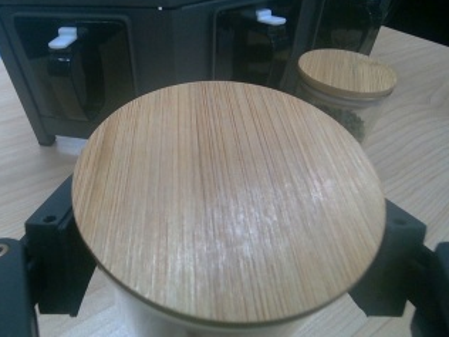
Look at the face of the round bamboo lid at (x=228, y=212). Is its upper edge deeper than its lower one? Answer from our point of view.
Yes
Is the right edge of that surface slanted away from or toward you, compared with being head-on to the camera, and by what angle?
Away by 7 deg
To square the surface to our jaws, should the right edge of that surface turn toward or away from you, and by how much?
Turn it away from me by 1 deg
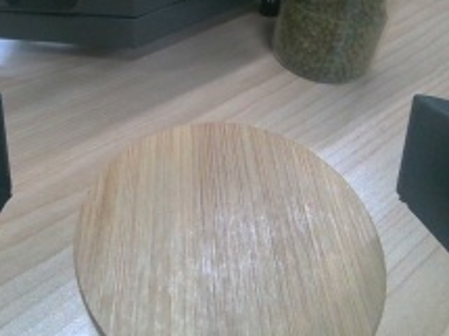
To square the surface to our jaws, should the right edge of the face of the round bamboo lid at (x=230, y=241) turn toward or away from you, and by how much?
0 deg
